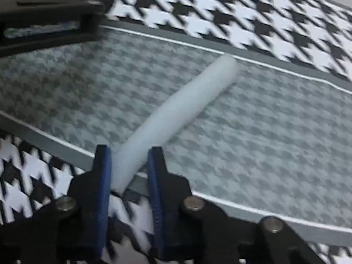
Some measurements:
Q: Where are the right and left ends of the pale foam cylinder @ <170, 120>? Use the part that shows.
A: <234, 59> and <102, 178>
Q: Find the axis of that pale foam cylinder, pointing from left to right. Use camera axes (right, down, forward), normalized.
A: x=0.69, y=-0.64, z=0.32
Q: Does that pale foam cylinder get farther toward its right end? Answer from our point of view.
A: yes
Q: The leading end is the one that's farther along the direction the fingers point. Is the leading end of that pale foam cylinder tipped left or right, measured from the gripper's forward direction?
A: right
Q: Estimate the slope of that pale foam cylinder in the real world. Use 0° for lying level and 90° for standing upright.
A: 2°
